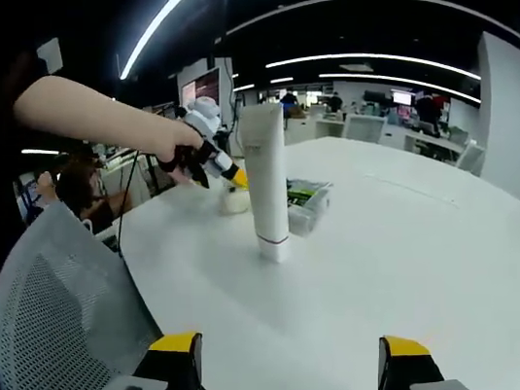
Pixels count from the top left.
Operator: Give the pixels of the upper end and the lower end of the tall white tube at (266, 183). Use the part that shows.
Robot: (258, 105) and (275, 262)
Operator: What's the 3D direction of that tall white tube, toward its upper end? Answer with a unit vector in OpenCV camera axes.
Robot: x=-0.12, y=-0.93, z=-0.35
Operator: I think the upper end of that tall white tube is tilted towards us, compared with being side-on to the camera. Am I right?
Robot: yes
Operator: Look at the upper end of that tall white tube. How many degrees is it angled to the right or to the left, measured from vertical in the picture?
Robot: 6° left
